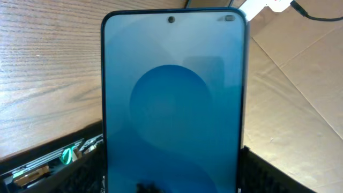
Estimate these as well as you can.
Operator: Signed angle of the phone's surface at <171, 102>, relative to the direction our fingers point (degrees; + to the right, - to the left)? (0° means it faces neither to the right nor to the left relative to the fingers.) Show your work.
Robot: Normal (right, down, forward): (-0.09, 0.17, -0.98)
Fingers: (0.01, -0.44, 0.90)
Result: -5
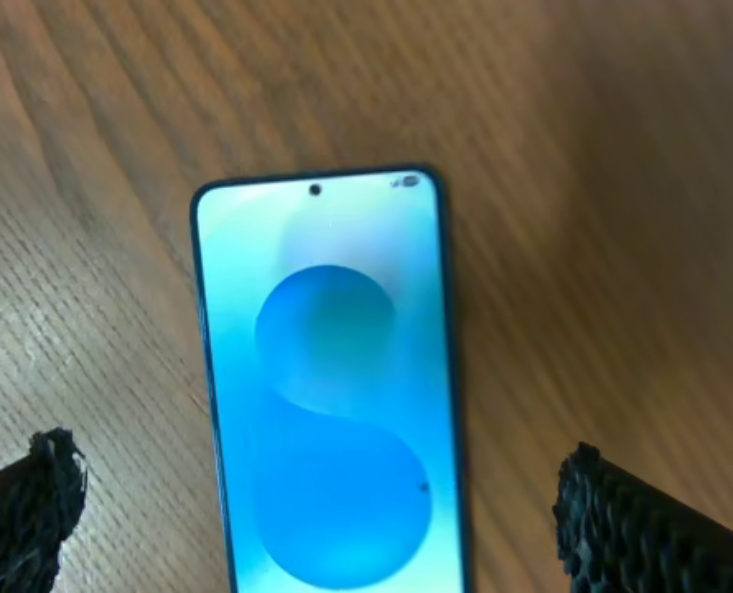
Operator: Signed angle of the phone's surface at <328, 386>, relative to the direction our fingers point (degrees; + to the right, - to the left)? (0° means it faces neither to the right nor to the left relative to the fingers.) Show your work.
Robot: Normal (right, down, forward): (0.12, 0.04, -0.99)
Fingers: (-0.08, -0.44, 0.89)
Result: 1
